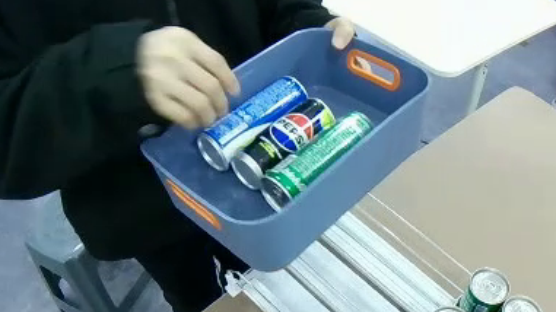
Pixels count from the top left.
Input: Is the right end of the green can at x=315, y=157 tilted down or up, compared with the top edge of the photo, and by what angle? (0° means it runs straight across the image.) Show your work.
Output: Ends: right x=367, y=118; left x=265, y=198
Result: 38 degrees up
